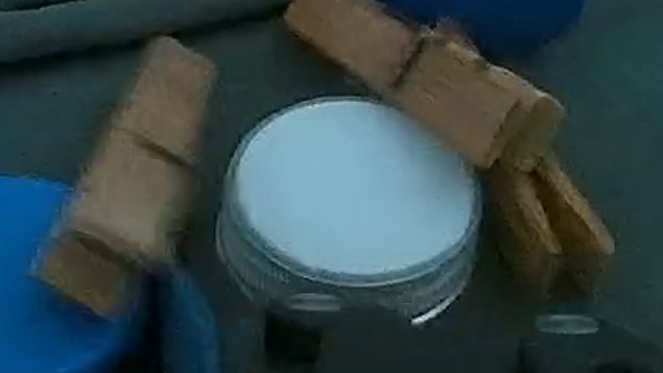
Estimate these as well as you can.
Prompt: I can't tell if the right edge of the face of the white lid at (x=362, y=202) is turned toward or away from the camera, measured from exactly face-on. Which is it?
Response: Away

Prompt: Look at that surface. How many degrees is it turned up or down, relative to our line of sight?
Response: Up by 43 degrees

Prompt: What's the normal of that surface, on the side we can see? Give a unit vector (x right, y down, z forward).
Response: [0.15, -0.68, -0.72]

